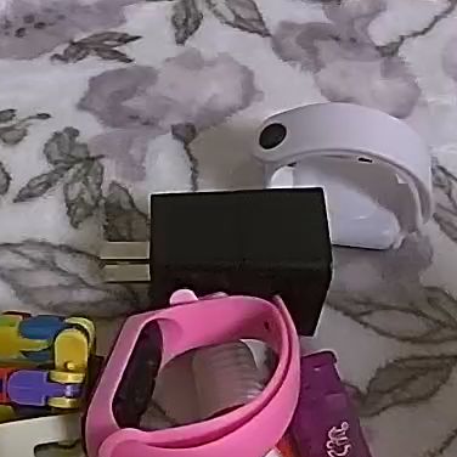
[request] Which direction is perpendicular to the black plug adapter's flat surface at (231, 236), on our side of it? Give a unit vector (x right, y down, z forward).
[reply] x=0.00, y=-0.57, z=-0.82
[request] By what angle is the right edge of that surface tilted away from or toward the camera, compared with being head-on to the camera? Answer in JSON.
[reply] {"direction": "none", "degrees": 0}
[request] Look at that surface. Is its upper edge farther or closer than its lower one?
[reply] Farther
